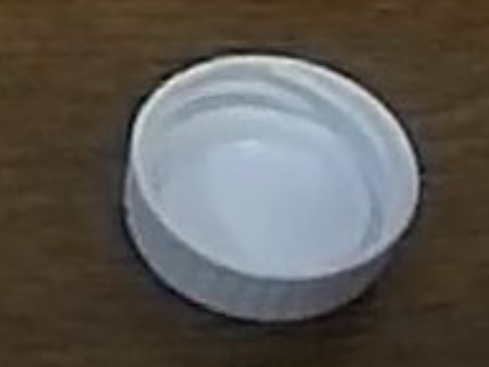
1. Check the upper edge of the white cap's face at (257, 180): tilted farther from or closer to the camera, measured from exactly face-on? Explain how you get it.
Normal (right, down, forward): [0.18, -0.56, -0.81]
Result: farther from the camera
